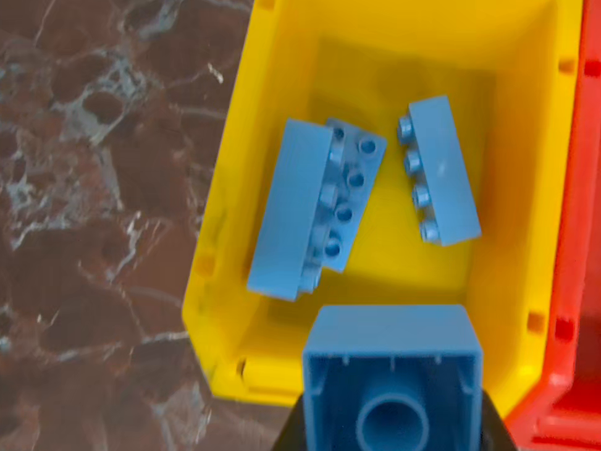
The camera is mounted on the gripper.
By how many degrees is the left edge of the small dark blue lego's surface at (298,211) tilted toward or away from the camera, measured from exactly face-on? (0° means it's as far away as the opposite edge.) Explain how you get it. Normal (right, down, forward): x=-0.13, y=-0.01, z=-0.99
Result: 8° away from the camera
